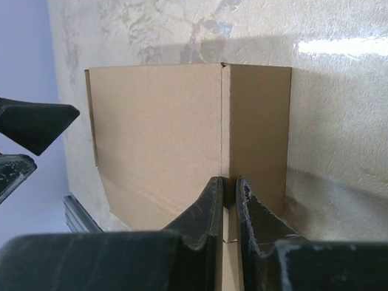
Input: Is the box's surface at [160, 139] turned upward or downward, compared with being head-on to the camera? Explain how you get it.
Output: Normal (right, down, forward): x=-0.81, y=0.18, z=-0.56
Result: Downward.
